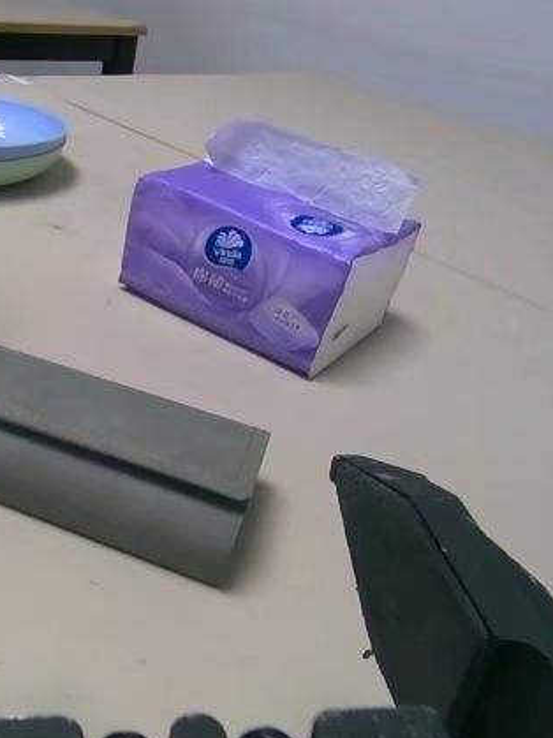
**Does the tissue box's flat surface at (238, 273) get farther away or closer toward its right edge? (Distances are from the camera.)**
Closer

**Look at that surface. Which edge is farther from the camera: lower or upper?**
The lower edge

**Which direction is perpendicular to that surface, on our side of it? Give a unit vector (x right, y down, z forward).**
(-0.44, 0.26, -0.86)

